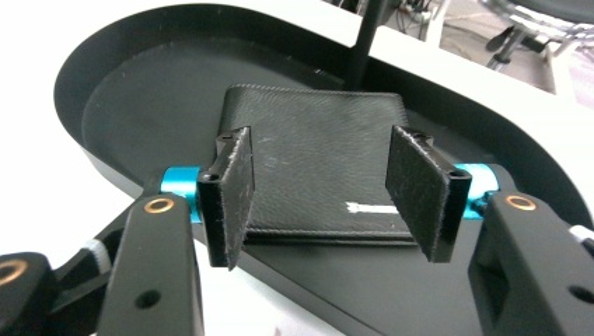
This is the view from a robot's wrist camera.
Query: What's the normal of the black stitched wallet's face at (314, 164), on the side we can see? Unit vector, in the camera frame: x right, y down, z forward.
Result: (0.11, -0.52, -0.85)
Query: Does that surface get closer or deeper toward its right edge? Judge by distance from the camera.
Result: Deeper
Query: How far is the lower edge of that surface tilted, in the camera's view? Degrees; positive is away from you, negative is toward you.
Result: -32
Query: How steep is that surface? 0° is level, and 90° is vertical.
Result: 4°
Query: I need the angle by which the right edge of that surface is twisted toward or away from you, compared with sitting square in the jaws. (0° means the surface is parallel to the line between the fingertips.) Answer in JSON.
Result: {"direction": "away", "degrees": 6}
